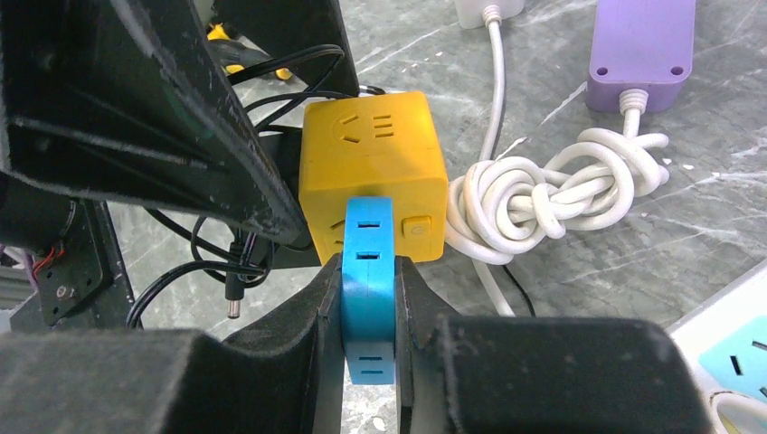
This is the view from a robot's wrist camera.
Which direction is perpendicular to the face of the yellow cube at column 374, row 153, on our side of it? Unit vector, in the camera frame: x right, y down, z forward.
[-0.07, -0.60, -0.80]
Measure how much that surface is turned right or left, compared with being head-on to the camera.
7° left
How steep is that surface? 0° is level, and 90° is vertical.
23°
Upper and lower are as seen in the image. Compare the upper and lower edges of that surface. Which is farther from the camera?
the upper edge
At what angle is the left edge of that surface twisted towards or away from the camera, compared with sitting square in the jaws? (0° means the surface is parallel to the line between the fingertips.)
3° away from the camera
